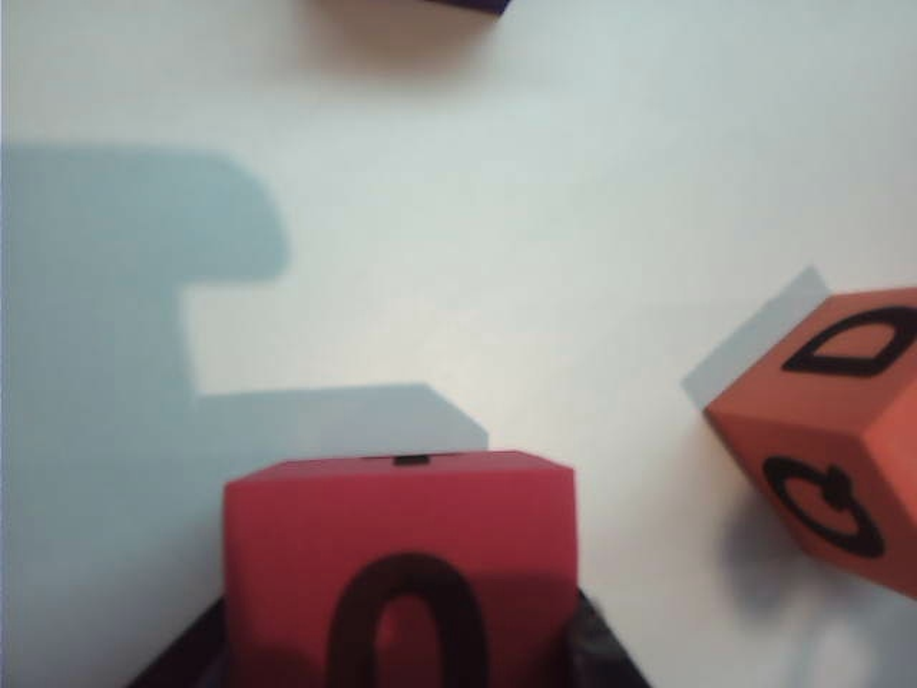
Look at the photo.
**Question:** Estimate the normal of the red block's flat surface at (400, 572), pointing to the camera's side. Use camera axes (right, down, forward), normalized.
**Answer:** [0.09, -0.08, -0.99]

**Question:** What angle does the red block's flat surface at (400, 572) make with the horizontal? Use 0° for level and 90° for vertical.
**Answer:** 9°

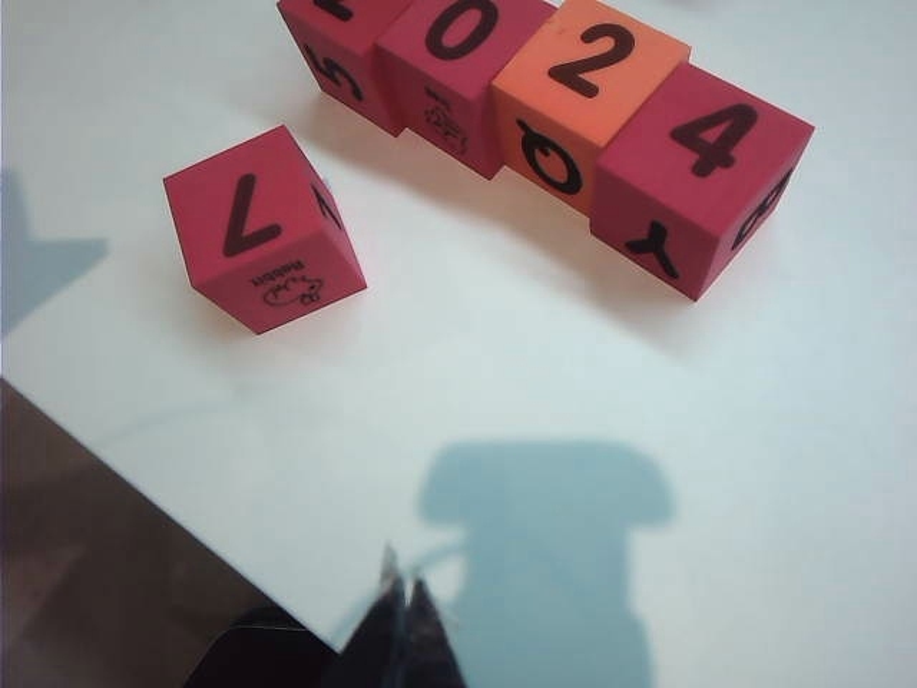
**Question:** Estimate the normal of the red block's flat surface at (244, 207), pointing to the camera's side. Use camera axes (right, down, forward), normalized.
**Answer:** [-0.15, -0.33, -0.93]

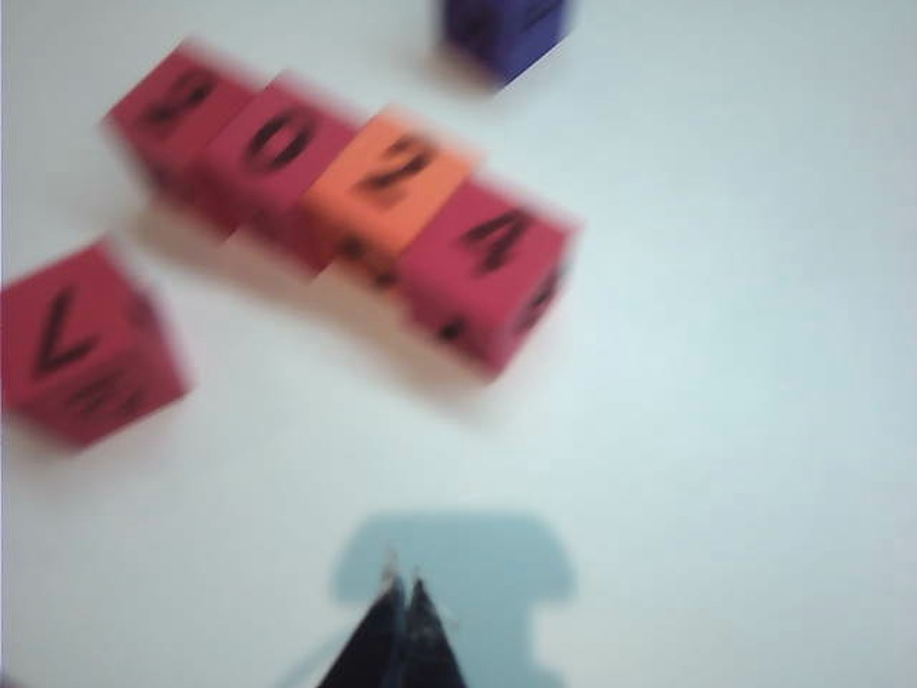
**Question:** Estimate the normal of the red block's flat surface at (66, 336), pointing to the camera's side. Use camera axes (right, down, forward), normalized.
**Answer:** [-0.02, -0.39, -0.92]

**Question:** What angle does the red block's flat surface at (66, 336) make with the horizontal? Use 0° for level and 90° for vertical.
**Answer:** 1°

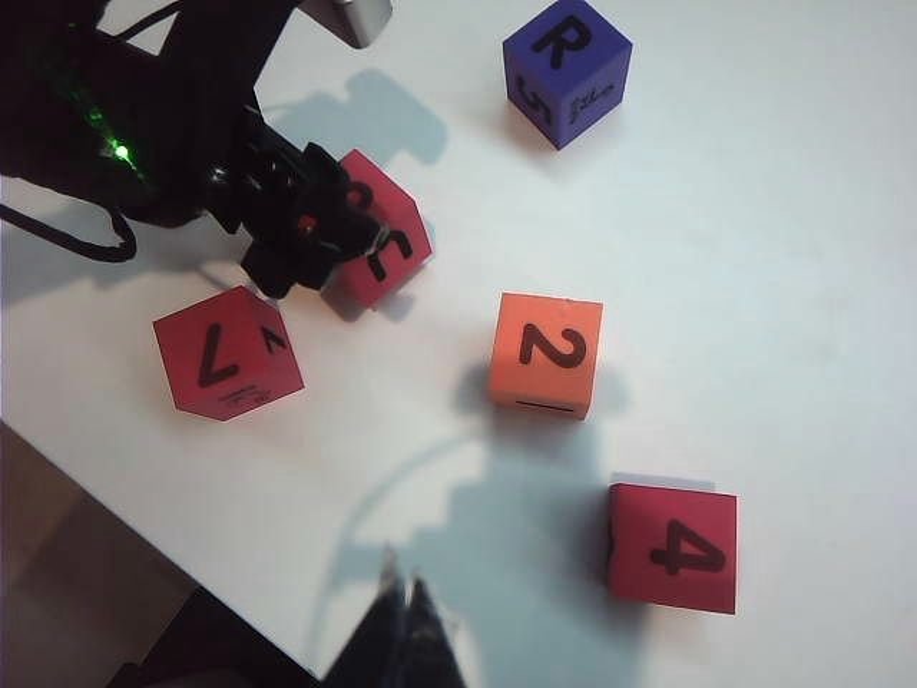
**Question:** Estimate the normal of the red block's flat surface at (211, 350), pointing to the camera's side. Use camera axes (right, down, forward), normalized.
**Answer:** [-0.11, -0.24, -0.96]

